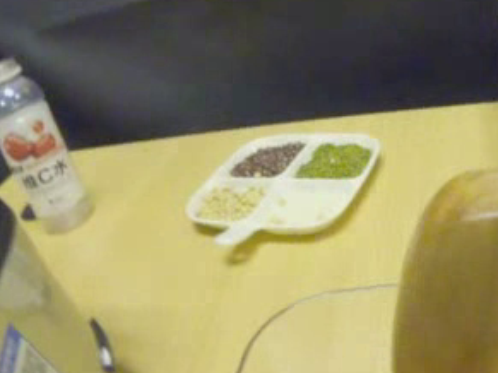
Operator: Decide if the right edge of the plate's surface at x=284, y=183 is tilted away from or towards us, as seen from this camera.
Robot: Towards
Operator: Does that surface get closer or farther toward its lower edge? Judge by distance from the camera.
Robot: Closer
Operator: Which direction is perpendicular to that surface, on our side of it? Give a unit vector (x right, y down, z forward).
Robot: (-0.30, -0.82, -0.49)
